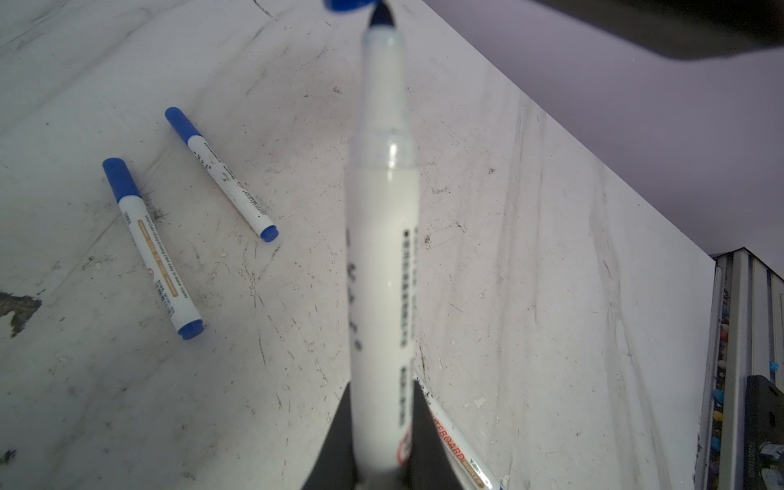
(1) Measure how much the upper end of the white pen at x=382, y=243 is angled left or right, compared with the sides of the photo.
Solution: 0 degrees
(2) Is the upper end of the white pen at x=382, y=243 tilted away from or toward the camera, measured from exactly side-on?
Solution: toward the camera
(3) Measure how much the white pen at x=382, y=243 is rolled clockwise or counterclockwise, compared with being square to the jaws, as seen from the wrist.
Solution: 0 degrees
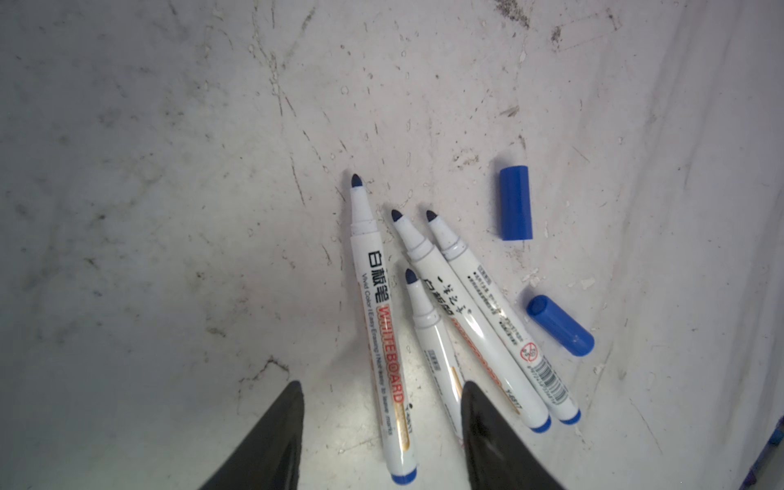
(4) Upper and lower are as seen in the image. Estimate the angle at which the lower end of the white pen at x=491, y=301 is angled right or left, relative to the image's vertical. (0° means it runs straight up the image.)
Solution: 35 degrees right
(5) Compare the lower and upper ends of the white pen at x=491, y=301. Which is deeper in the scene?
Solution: the lower end
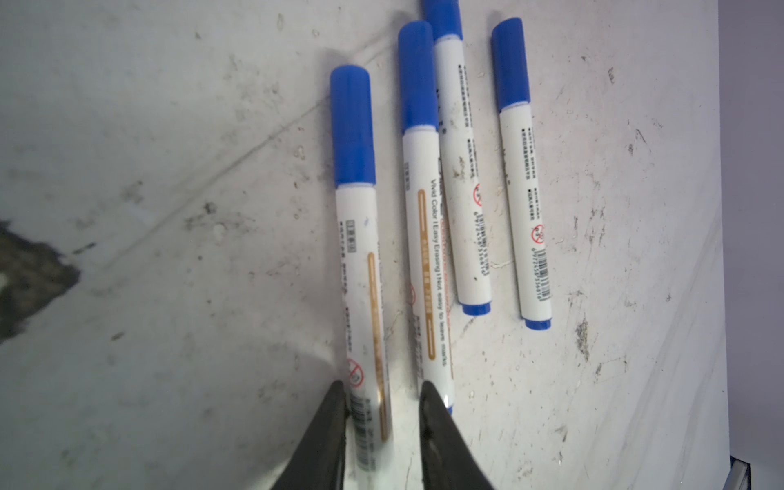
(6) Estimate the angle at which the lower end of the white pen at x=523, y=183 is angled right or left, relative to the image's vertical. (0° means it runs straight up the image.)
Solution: 6 degrees right
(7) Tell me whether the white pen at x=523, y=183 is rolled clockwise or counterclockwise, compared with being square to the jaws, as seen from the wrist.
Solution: counterclockwise
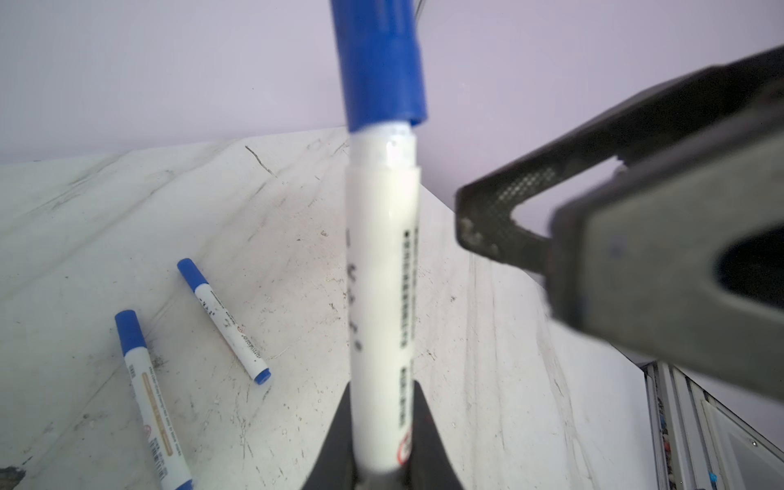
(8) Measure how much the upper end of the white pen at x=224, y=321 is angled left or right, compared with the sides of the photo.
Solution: 36 degrees left
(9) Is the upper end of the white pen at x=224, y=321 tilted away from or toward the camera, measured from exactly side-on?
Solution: away from the camera
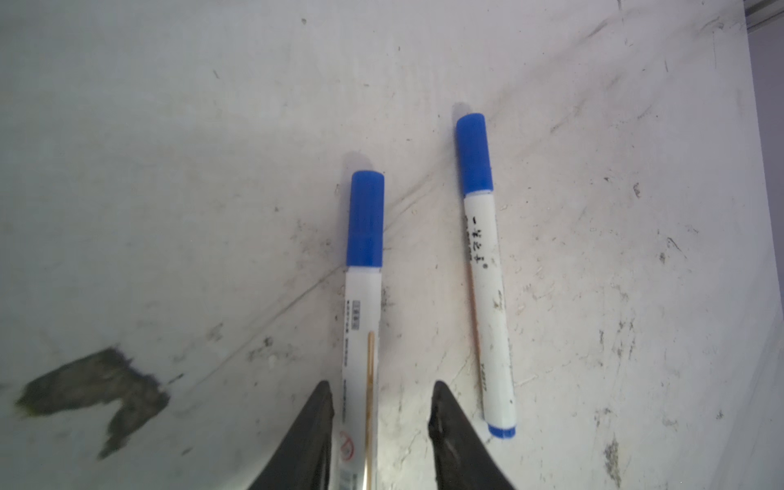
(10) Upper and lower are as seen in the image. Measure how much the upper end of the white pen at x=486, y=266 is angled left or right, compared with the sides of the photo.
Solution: 6 degrees left
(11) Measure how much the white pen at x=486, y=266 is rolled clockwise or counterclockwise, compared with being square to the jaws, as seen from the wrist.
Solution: 6 degrees counterclockwise
